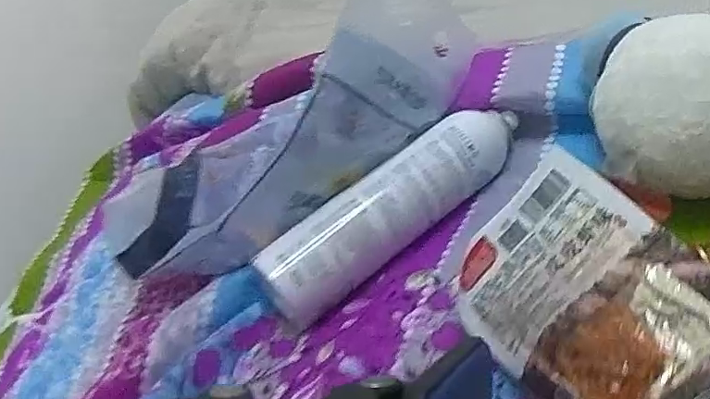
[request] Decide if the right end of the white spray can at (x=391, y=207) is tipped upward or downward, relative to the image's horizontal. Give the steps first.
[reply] Ends: right (x=513, y=115); left (x=272, y=303)
Result: Up.
